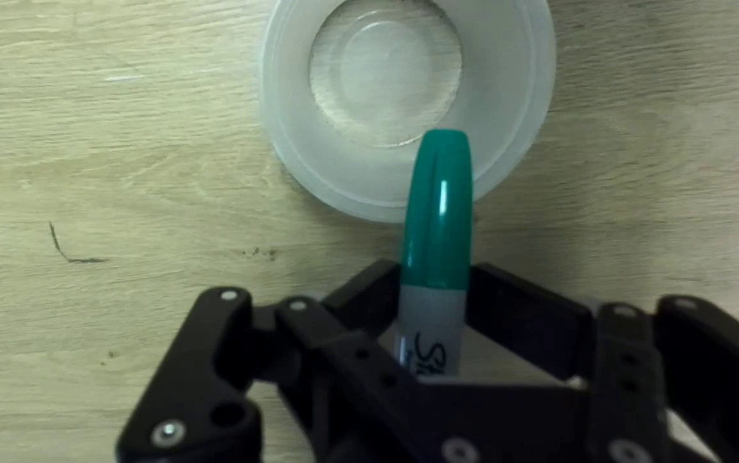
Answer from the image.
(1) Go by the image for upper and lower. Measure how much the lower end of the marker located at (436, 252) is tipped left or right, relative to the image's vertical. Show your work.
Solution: Ends: lower (426, 377); upper (447, 129)
Result: left by 5 degrees
